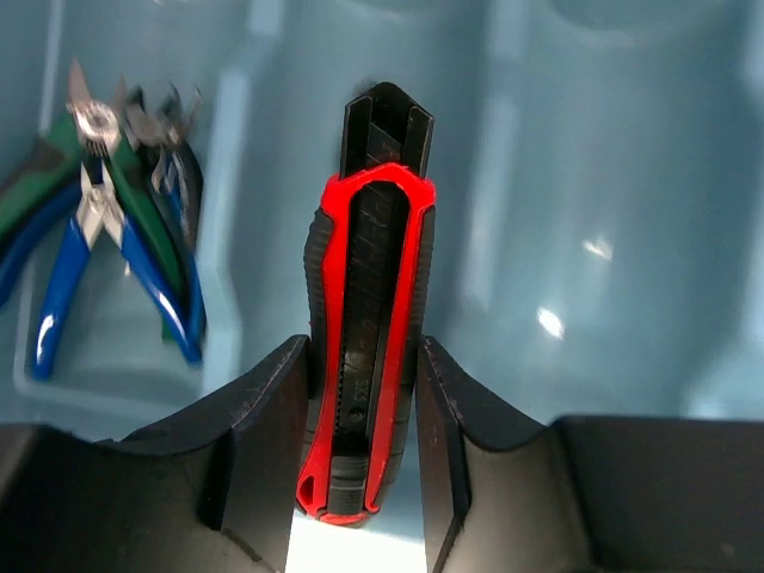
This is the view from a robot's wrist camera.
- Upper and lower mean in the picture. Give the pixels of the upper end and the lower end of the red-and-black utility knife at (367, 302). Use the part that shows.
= (383, 82) and (351, 525)
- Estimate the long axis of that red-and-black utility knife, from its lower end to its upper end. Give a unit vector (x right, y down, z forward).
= (0.08, -0.96, -0.28)
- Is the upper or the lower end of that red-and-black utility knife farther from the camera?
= the lower end
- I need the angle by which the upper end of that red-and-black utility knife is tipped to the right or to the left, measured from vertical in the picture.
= to the right by 4 degrees
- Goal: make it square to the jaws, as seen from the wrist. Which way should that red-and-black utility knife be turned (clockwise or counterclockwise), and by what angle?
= turn it counterclockwise by 5 degrees
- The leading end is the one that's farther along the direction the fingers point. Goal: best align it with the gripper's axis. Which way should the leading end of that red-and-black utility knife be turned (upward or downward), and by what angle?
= turn it downward by 57 degrees
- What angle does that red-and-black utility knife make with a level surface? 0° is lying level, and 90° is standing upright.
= 18 degrees
